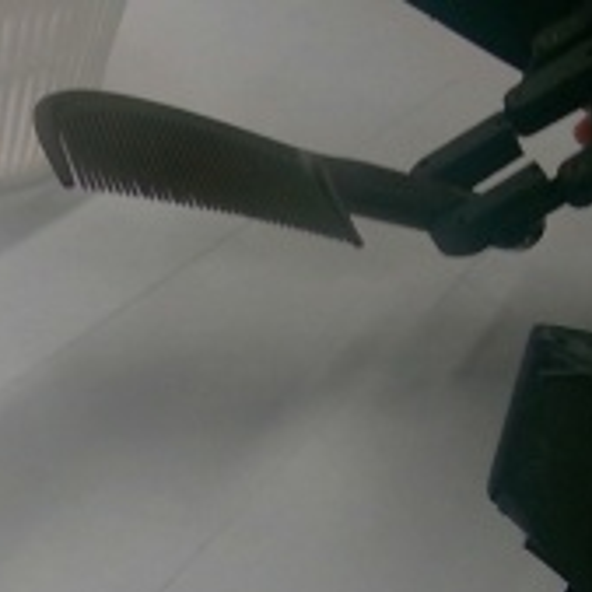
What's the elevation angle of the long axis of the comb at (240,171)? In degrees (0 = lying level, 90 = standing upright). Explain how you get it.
Ends: right (463,219); left (33,128)
Axis, left to right (right, down, forward): (0.74, 0.11, 0.66)
Up: (0.42, -0.66, -0.62)
Result: 10°

